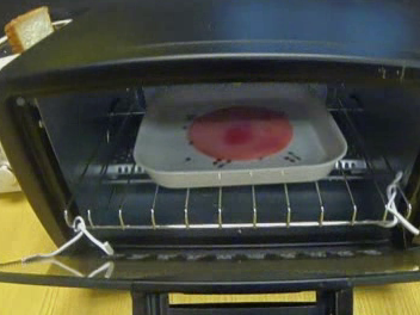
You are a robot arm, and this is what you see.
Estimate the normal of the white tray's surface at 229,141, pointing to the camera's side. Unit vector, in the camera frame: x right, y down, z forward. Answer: x=-0.07, y=-0.80, z=-0.59
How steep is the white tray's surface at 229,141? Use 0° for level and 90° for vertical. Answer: 0 deg
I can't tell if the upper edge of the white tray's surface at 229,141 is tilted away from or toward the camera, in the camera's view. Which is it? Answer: away
